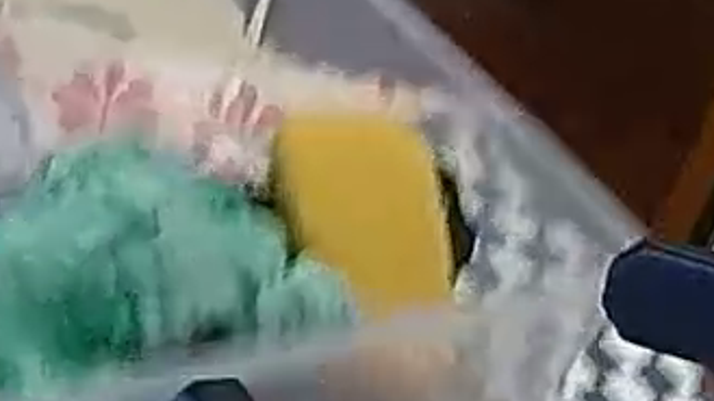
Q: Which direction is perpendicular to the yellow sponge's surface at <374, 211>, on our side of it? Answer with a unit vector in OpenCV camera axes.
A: [0.31, -0.45, -0.84]
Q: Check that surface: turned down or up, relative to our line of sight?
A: Up.
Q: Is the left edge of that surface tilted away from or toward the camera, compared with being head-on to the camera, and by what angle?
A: Toward by 21°.
